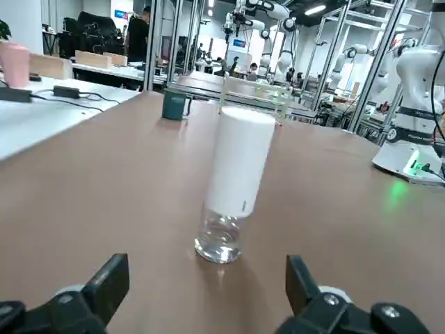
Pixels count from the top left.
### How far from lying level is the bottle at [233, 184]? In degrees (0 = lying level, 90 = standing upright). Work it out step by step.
Ends: upper [250, 108]; lower [216, 262]
Axis, lower to upper (right, down, forward): x=0.18, y=-0.91, z=-0.38
Up: x=0.18, y=-0.92, z=-0.36
Result: 88 degrees.

